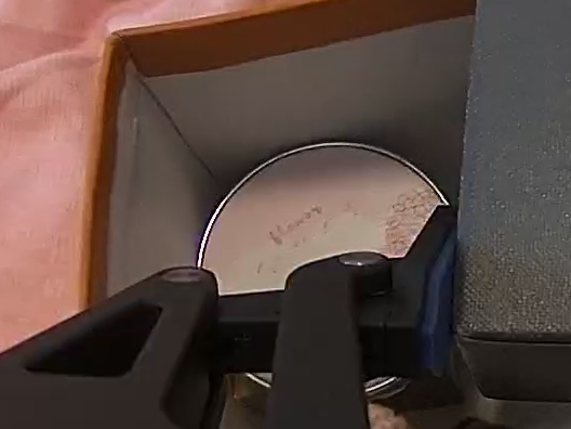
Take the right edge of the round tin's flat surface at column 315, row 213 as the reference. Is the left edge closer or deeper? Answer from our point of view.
Deeper
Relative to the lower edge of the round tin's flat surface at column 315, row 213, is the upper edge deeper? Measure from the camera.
Yes
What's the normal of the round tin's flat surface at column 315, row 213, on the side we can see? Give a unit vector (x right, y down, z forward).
x=-0.29, y=-0.41, z=-0.87
